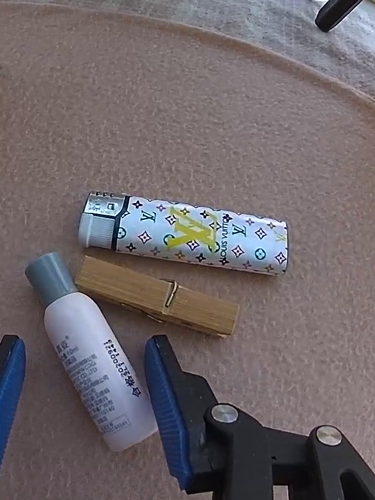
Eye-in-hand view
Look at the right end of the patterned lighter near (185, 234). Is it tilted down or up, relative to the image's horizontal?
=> down
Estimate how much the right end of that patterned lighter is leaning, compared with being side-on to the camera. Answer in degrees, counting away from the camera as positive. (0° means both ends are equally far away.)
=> 5
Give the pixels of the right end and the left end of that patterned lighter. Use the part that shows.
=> (289, 254) and (80, 216)
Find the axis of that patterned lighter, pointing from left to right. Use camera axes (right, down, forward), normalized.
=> [0.98, 0.18, 0.09]
